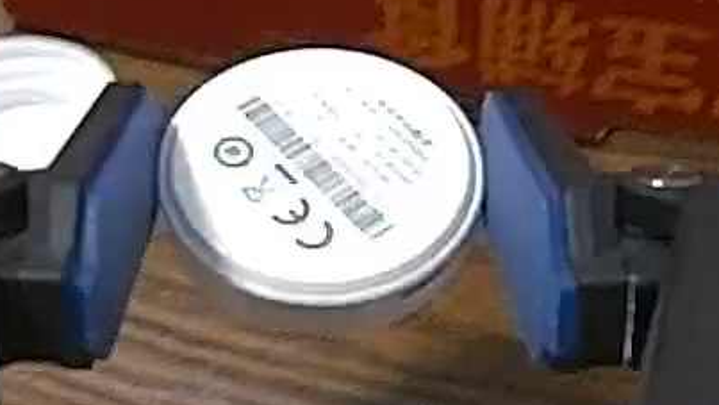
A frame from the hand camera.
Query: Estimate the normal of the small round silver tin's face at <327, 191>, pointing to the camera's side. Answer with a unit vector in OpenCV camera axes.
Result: [0.07, -0.68, -0.73]
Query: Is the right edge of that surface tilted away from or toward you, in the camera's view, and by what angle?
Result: Away from me by 5°.
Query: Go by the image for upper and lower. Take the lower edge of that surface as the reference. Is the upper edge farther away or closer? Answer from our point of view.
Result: Farther away.
